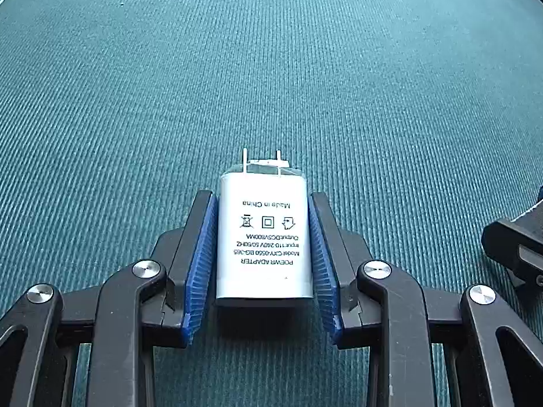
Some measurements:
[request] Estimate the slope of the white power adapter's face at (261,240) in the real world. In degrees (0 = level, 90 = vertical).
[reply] 4°
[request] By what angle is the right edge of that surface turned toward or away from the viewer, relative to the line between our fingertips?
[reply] 6° away
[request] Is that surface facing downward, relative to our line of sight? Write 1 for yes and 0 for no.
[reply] 0
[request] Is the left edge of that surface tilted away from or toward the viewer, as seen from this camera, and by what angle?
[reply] 8° toward
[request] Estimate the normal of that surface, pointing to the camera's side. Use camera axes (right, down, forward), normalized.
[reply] x=0.15, y=-0.38, z=-0.91
